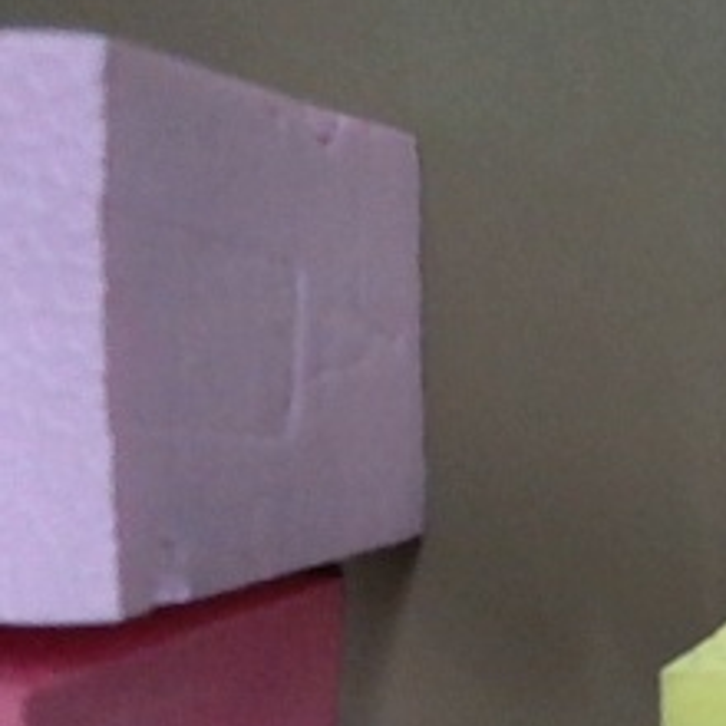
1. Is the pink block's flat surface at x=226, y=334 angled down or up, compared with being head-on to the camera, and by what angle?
1 degree up.
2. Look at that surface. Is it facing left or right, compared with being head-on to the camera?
Right.
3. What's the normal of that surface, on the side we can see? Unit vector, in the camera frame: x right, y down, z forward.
[0.87, 0.00, -0.49]
